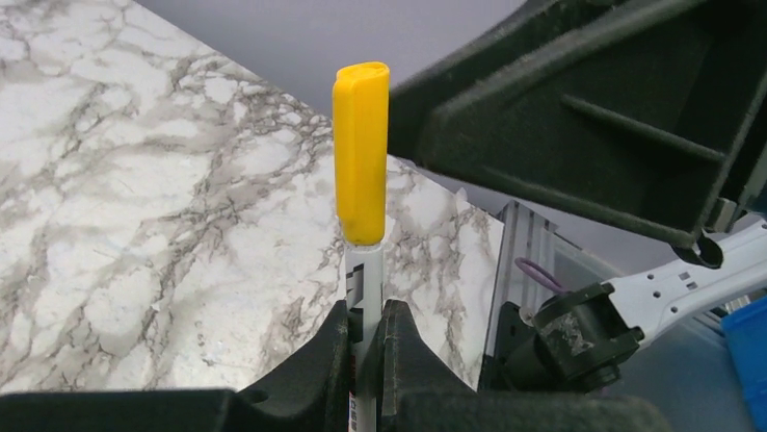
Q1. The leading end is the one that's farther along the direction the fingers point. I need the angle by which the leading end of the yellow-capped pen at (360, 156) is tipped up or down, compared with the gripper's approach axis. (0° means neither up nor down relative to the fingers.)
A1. Up by 66°.

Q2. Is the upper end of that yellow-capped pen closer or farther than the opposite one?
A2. Closer.

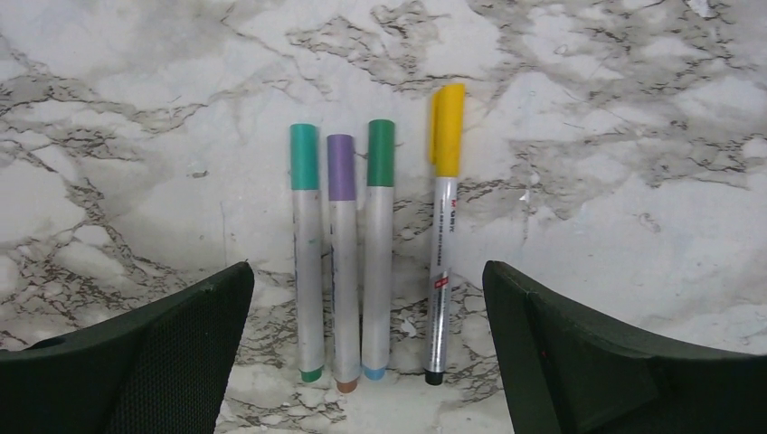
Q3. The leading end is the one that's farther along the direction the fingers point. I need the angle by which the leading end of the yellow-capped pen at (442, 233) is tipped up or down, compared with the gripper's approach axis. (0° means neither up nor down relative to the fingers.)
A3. Up by 45°.

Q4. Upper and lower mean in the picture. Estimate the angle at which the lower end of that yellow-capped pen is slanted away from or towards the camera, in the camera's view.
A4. Away by 7°.

